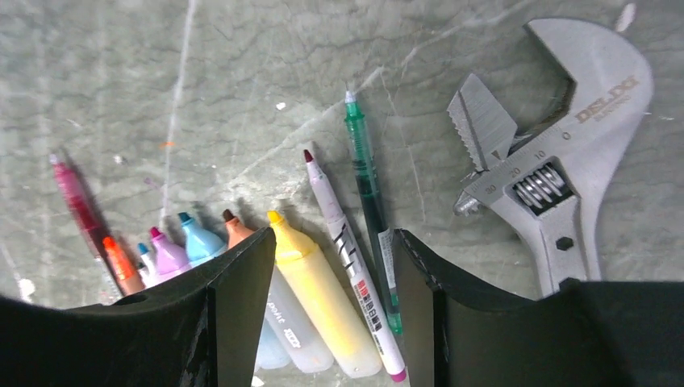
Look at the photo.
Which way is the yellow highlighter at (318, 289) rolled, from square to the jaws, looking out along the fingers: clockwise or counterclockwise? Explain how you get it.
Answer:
Ends: upper (271, 209); lower (370, 377)
Axis, lower to upper (right, down, forward): [-0.45, -0.86, -0.24]
Fingers: [0.02, -0.77, 0.64]
Result: Counterclockwise.
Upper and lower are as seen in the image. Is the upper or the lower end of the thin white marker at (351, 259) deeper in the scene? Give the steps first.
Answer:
Ends: upper (307, 149); lower (400, 382)
Axis, lower to upper (right, down, forward): [-0.34, -0.90, -0.28]
Result: Lower.
